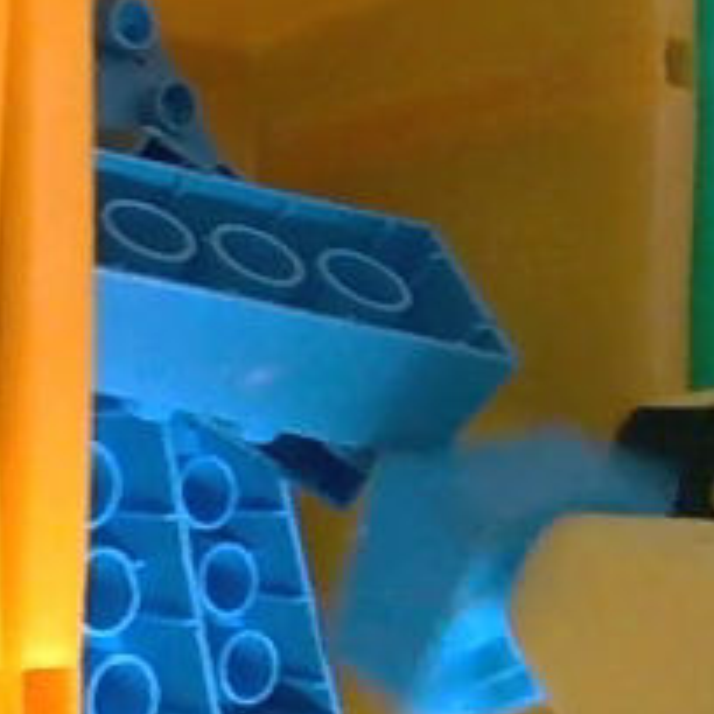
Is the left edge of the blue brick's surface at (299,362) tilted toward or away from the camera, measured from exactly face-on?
Toward the camera.
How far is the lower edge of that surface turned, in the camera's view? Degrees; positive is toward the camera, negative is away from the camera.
-34
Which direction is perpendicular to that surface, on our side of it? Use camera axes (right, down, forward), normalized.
[0.46, 0.50, -0.73]
